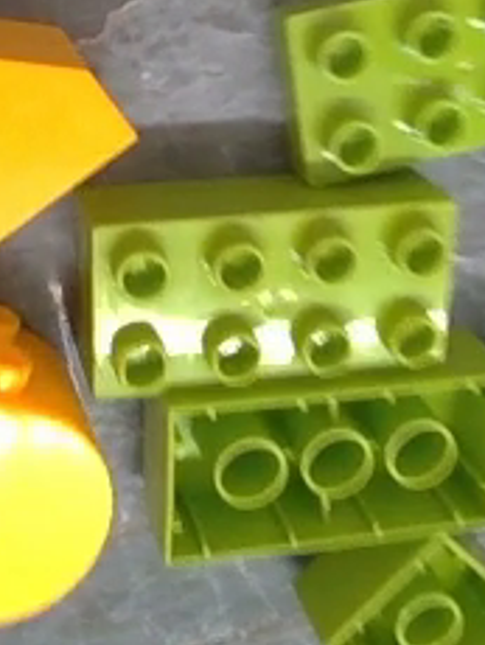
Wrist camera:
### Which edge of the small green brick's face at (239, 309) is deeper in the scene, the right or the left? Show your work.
Normal (right, down, forward): (0.29, 0.42, -0.86)
Result: Right.

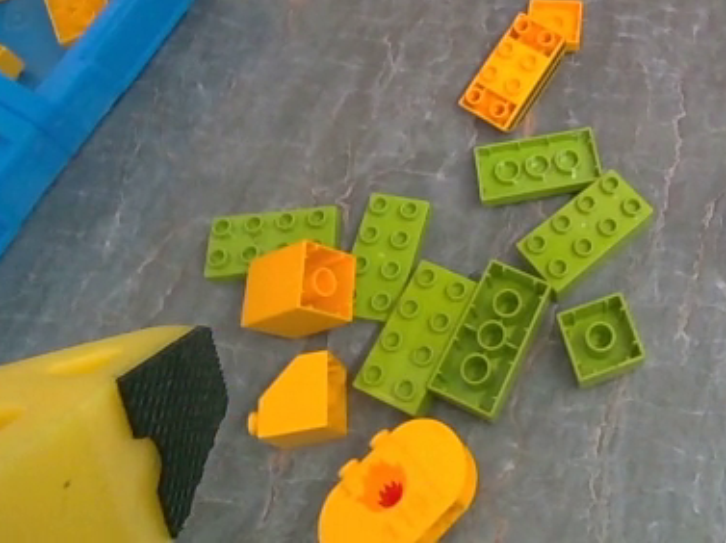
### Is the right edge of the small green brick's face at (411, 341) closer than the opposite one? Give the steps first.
Normal (right, down, forward): (-0.28, -0.35, -0.90)
Result: Yes.

